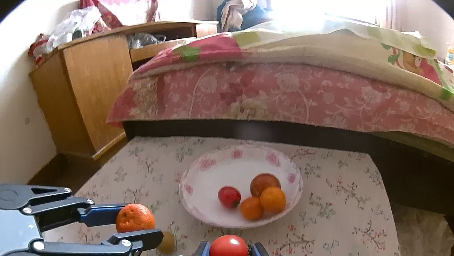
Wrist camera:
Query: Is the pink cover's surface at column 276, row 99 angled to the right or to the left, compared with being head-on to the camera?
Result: To the left.
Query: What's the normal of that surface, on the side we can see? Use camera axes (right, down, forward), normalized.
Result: [-0.37, 0.11, -0.92]
